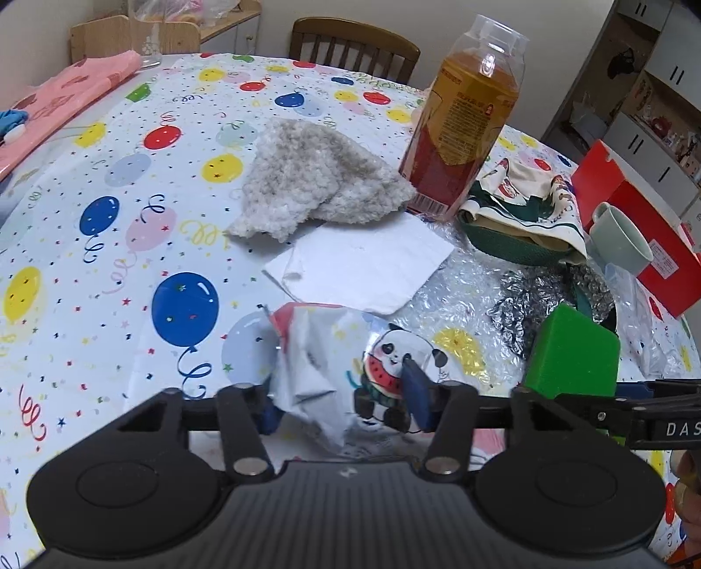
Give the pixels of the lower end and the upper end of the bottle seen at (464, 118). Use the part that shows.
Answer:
(420, 214) and (504, 25)
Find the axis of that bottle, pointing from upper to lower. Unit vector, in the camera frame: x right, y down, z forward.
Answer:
x=-0.25, y=0.65, z=0.71
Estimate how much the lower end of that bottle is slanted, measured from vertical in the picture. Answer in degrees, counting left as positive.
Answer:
24
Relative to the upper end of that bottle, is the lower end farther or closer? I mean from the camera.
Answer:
farther
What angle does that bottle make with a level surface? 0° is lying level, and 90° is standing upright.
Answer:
84 degrees
